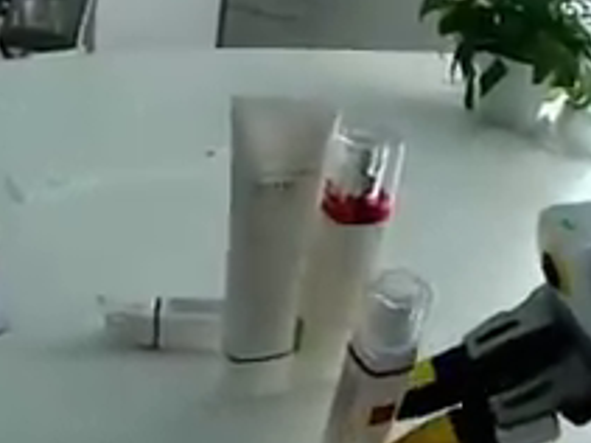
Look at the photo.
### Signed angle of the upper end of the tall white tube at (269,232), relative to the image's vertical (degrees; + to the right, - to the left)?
6

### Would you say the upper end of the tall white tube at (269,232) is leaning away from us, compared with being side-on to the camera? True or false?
false

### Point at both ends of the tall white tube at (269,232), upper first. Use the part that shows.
(283,98) and (254,366)

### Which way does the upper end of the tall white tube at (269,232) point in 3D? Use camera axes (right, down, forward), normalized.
(0.11, -0.89, -0.43)

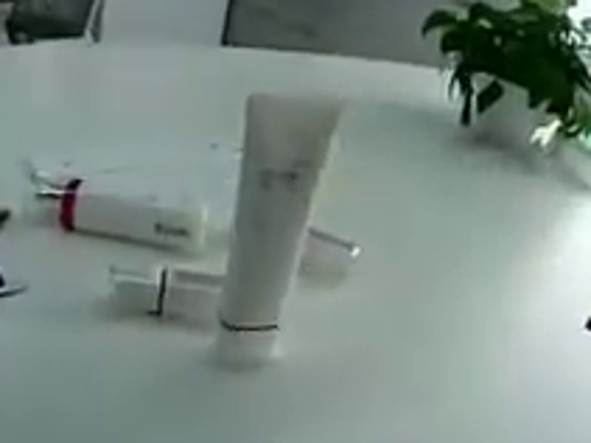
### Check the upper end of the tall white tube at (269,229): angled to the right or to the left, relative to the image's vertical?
right

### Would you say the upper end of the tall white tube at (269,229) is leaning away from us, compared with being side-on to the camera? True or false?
false

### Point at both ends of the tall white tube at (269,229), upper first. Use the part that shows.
(298,91) and (238,366)

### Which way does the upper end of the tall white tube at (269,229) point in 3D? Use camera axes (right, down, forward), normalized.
(0.21, -0.88, -0.42)

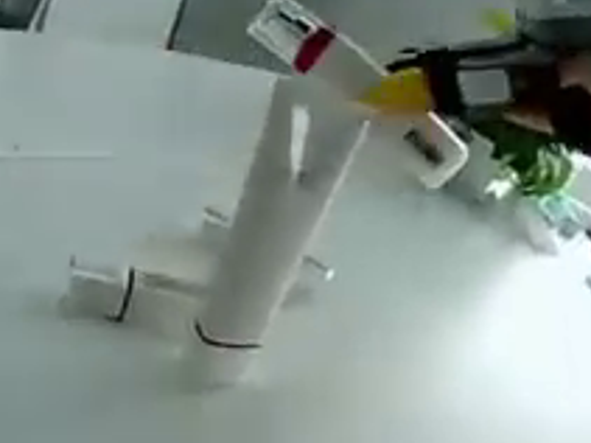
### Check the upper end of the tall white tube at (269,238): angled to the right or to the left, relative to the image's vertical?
right

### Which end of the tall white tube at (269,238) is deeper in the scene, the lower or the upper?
lower

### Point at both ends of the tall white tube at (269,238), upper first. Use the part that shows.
(331,94) and (205,382)

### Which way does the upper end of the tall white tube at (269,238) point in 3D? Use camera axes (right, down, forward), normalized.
(0.39, -0.86, -0.33)

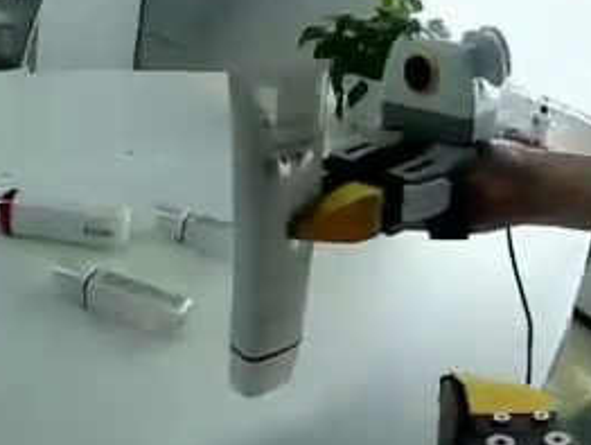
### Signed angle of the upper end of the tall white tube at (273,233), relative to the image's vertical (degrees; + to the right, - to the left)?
3

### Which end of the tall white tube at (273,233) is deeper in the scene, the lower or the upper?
lower

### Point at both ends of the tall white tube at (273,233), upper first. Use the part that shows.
(275,67) and (261,397)

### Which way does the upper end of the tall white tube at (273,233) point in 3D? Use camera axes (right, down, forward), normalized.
(0.05, -0.91, -0.41)

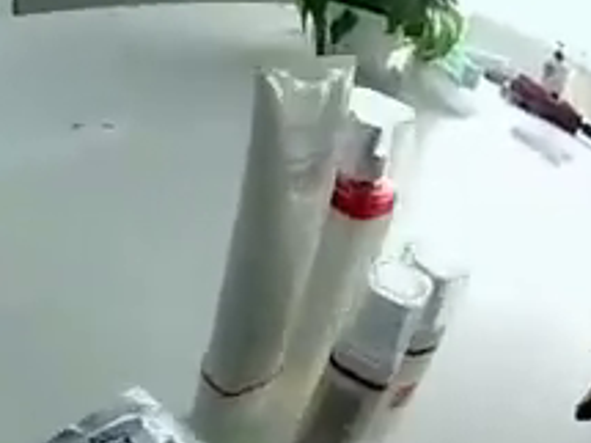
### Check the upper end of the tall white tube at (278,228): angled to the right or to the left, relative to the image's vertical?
right

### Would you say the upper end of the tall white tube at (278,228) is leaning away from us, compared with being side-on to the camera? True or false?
false

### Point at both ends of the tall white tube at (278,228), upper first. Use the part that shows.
(312,56) and (229,398)

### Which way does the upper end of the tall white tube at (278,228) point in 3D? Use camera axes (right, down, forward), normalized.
(0.24, -0.88, -0.41)

